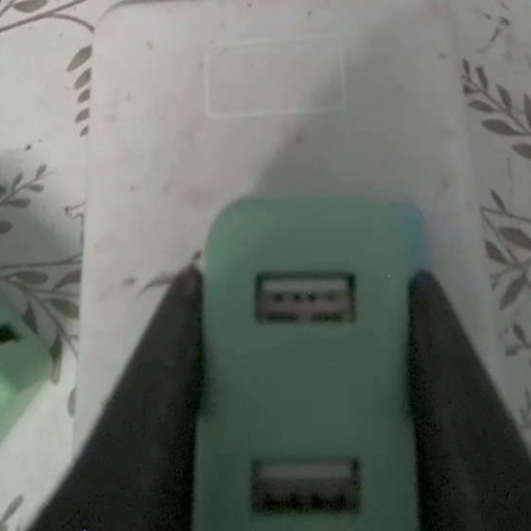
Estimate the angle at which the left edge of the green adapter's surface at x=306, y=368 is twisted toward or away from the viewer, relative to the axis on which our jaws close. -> away from the viewer by 2°
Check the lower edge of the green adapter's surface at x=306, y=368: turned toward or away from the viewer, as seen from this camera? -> away from the viewer
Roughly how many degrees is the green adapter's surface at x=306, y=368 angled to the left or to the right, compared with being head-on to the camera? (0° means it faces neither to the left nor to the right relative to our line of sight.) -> to the left by 2°
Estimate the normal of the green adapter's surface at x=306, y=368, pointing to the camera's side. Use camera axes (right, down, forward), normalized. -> [-0.10, 0.09, -0.99]
